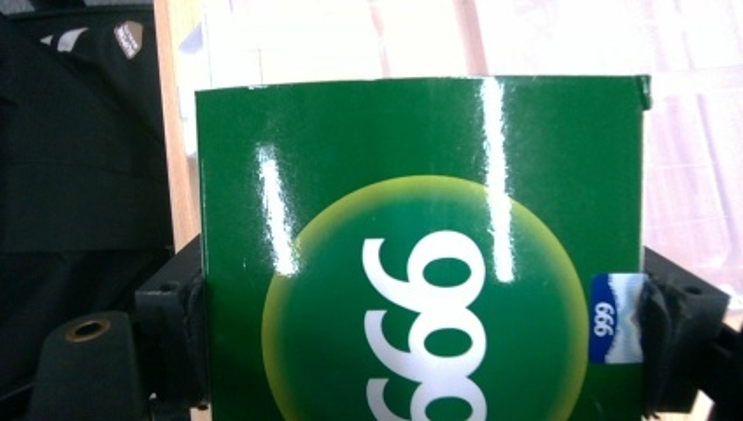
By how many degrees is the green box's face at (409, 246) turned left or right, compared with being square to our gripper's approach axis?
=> Left by 2 deg.
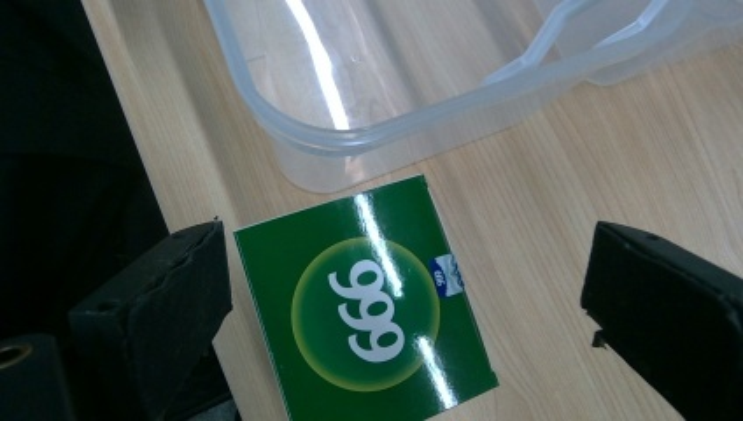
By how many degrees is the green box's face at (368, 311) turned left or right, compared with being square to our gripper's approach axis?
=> Right by 9 deg.
